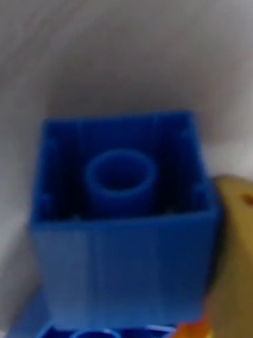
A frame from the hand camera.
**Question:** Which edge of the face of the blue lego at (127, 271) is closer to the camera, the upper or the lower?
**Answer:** the upper edge

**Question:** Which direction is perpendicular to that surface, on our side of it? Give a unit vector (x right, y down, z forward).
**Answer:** [0.06, 0.65, -0.76]

